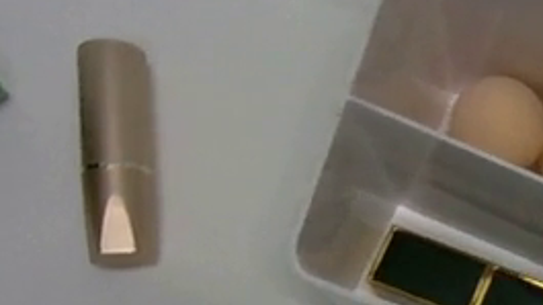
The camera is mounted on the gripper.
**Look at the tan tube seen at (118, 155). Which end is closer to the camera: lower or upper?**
The lower end.

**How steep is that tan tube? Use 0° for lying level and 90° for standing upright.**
1°.

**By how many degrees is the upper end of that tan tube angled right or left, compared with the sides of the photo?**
Left by 3°.

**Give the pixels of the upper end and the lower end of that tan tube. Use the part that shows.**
(113, 39) and (124, 266)

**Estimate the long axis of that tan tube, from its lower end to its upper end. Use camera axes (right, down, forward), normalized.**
(-0.04, -0.92, 0.38)

